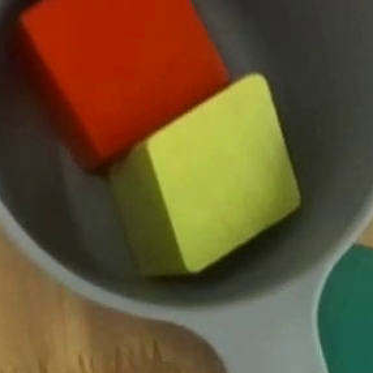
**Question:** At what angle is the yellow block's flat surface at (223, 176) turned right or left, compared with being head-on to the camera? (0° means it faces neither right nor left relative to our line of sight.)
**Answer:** Right by 19 degrees

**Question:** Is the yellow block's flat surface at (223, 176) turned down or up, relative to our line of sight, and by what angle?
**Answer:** Up by 8 degrees

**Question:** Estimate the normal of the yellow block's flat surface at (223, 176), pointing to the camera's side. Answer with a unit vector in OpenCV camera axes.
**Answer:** [0.29, -0.12, -0.95]

